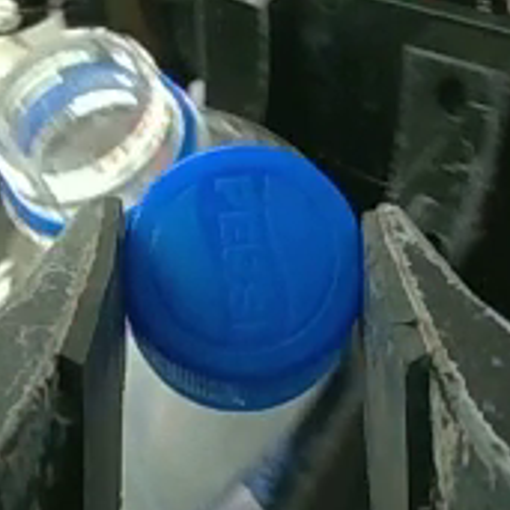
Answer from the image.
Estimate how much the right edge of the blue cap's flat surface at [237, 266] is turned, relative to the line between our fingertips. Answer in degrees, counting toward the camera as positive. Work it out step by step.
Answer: Normal (right, down, forward): x=0.09, y=-0.21, z=-0.97
Line between the fingertips: x=1.00, y=-0.01, z=0.00
Result: -5
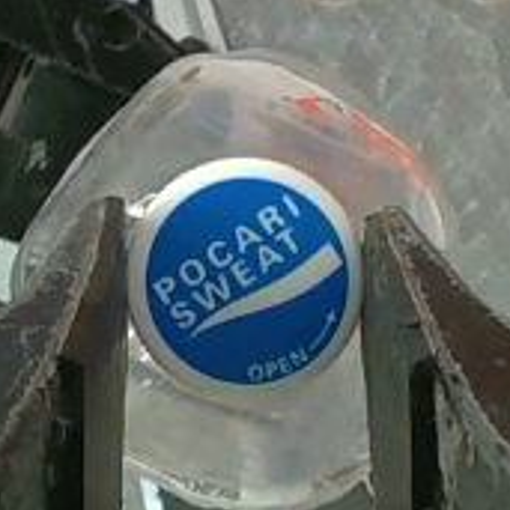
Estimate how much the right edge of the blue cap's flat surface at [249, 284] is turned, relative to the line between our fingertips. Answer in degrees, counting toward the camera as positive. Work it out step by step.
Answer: Normal (right, down, forward): x=0.01, y=0.05, z=-1.00
Line between the fingertips: x=1.00, y=-0.01, z=0.00
Result: -1
